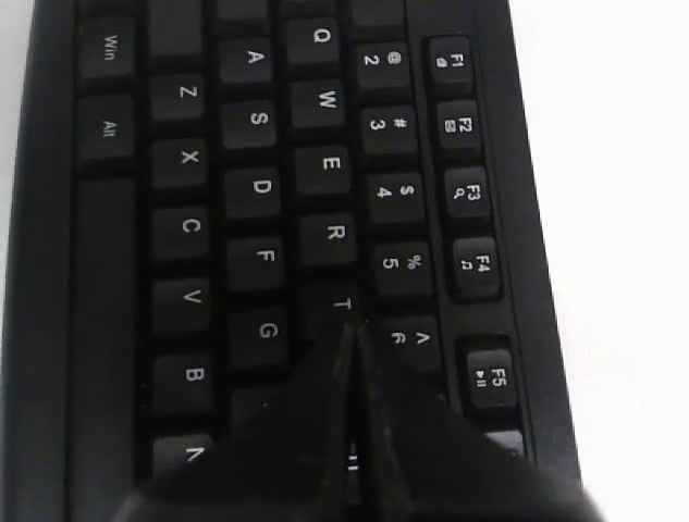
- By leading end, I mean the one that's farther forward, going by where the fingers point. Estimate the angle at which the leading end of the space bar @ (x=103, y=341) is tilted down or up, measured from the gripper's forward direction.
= 59 degrees up
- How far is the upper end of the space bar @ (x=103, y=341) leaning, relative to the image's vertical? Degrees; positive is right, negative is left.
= 1
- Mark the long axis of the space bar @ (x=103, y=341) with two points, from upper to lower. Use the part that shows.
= (x=105, y=178) and (x=100, y=521)
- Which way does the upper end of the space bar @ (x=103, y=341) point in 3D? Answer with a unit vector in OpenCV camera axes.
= [-0.07, -0.99, 0.15]
